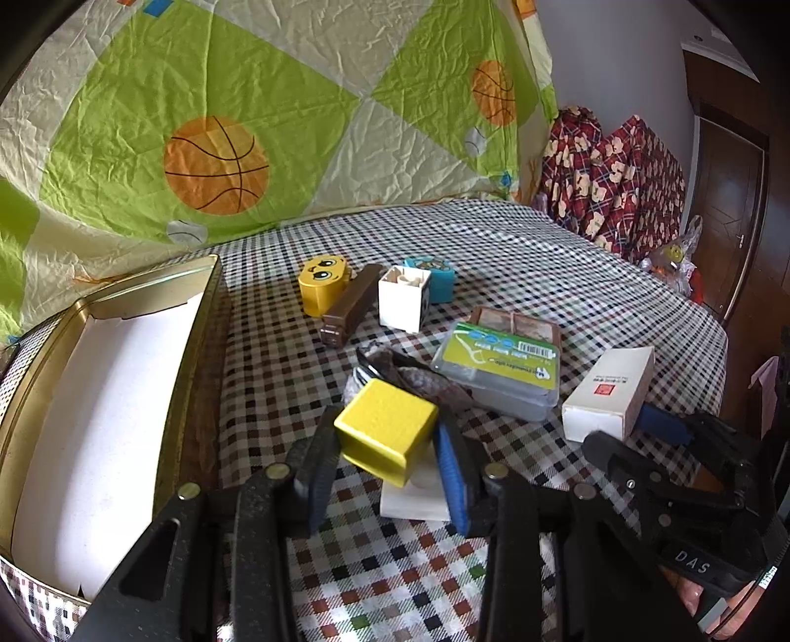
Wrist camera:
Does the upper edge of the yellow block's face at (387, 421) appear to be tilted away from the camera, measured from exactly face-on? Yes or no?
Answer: yes
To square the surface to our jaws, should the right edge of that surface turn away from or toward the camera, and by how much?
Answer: turn it away from the camera by 2 degrees
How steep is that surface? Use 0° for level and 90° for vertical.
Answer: 4 degrees
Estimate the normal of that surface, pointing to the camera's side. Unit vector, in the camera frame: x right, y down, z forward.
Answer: (0.00, -0.78, -0.63)
